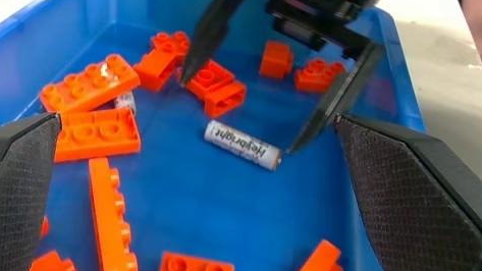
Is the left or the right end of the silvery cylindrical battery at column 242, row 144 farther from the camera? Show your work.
Ends: right column 280, row 161; left column 206, row 128
Axis, left to right (right, down, forward): x=0.89, y=0.39, z=-0.21
Result: left
